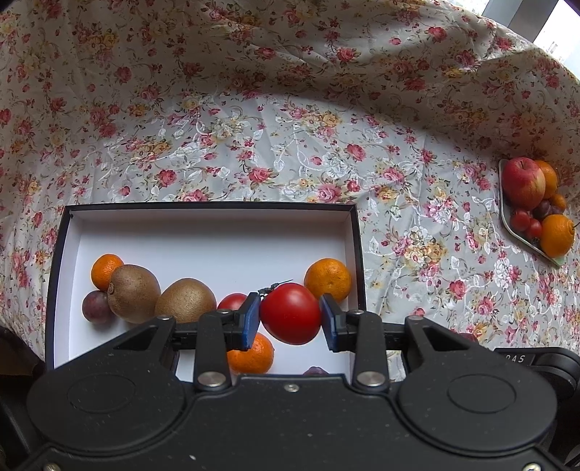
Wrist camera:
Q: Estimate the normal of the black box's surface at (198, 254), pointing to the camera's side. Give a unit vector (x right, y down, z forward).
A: (0.06, -0.32, -0.95)
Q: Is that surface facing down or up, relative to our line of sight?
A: up
